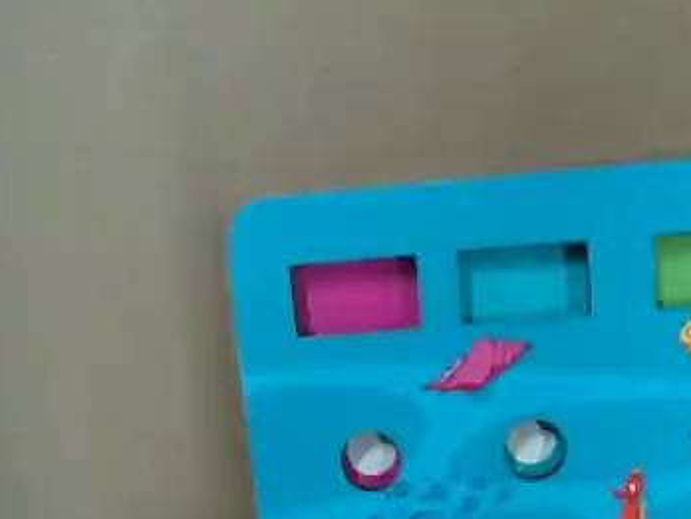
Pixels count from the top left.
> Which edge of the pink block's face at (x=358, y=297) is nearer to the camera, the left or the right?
right
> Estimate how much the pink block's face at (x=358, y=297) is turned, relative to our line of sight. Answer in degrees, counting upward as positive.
2
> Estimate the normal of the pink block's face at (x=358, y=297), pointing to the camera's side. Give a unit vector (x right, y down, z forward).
[-0.16, -0.08, -0.98]
